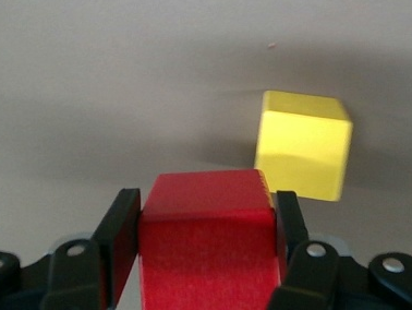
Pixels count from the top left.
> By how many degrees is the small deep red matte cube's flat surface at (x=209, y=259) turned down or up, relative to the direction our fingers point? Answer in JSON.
{"direction": "up", "degrees": 4}
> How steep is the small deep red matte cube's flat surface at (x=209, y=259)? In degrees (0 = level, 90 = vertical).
11 deg
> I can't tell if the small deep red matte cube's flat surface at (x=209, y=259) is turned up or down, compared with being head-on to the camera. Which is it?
down
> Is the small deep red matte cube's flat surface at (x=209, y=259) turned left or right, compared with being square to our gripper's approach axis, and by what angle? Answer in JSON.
{"direction": "right", "degrees": 2}
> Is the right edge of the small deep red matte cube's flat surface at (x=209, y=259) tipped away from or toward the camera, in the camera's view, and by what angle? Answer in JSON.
{"direction": "toward", "degrees": 1}
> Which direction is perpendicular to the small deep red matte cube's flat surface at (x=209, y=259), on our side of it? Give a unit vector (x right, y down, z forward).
(-0.03, 0.25, -0.97)
